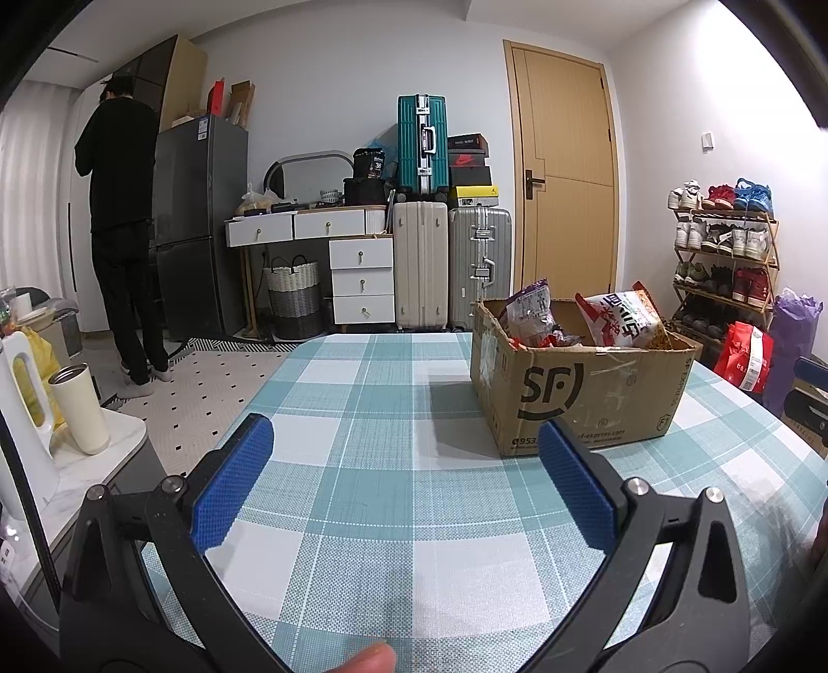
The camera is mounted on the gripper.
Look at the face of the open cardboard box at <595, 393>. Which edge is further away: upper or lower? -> Lower.
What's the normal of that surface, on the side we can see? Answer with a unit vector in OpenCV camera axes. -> (-0.07, 0.38, -0.92)
